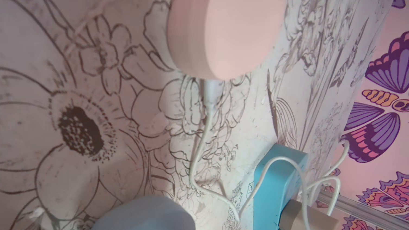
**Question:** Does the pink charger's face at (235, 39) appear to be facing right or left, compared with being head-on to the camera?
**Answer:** right

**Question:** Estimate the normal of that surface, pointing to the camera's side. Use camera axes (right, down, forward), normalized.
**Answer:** (0.77, 0.23, -0.59)

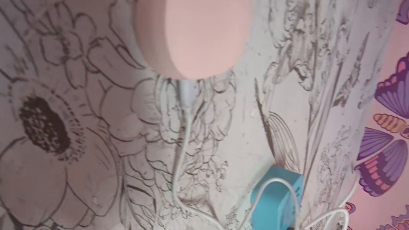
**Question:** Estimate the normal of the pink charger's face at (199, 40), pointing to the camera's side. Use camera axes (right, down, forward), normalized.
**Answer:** (0.75, 0.17, -0.64)

